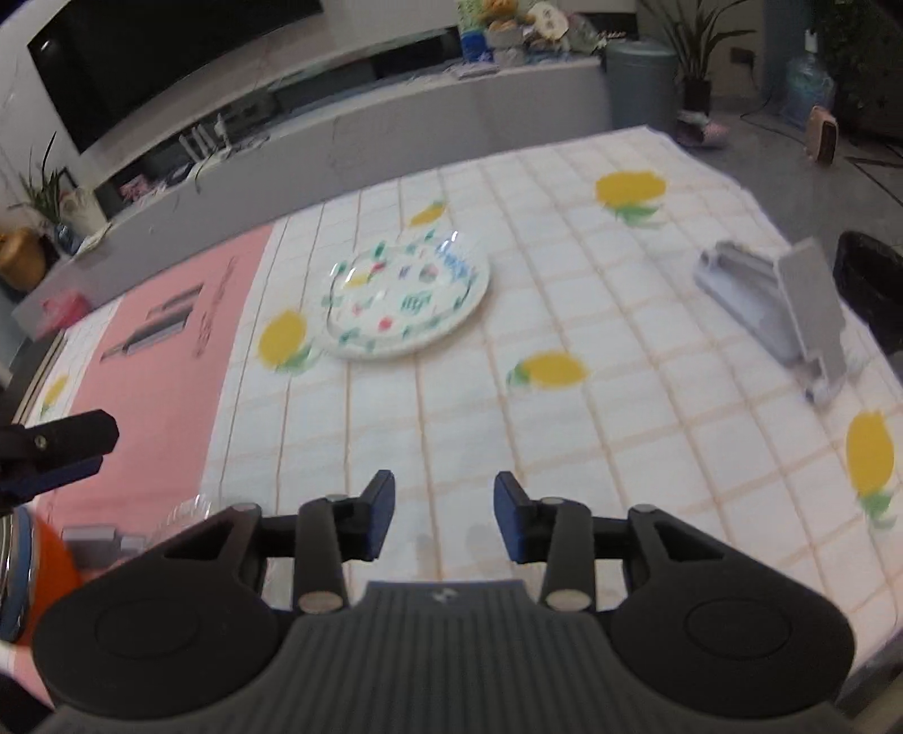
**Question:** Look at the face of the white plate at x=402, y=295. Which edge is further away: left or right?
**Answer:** left

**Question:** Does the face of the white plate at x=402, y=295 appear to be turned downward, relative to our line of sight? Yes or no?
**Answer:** no

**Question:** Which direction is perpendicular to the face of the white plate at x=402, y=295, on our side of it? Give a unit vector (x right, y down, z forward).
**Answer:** (-0.22, -0.62, -0.75)

